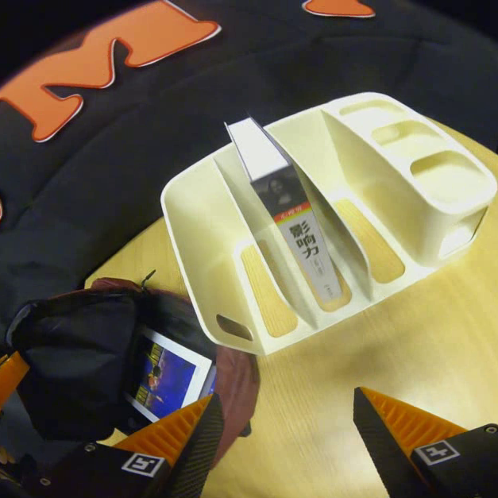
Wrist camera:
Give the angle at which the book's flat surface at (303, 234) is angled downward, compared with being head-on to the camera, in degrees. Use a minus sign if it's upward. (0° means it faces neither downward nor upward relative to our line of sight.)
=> 47
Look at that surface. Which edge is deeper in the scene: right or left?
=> Right.
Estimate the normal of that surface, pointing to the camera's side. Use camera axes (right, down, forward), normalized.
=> [0.21, 0.72, -0.66]
